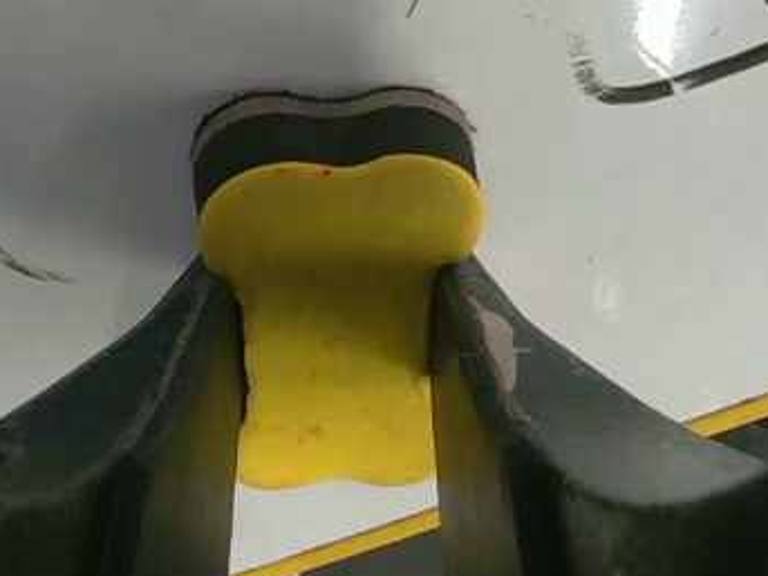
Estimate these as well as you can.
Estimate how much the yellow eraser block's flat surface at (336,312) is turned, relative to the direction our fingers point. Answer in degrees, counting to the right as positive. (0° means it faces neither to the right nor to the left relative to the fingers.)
4
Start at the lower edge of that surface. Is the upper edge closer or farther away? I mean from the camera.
closer
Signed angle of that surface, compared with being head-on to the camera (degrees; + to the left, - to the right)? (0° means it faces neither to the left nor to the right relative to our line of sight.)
-5
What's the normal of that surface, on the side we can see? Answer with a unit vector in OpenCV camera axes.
(0.10, 0.65, -0.75)
